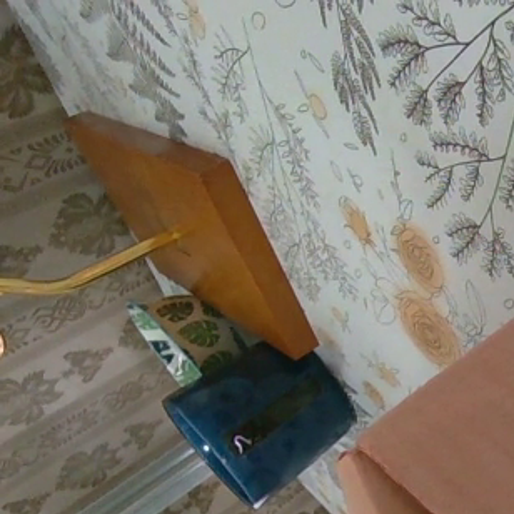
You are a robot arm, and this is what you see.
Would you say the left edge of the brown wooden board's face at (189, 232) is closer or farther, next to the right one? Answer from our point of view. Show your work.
Normal (right, down, forward): x=-0.81, y=0.50, z=-0.29
Result: Farther.
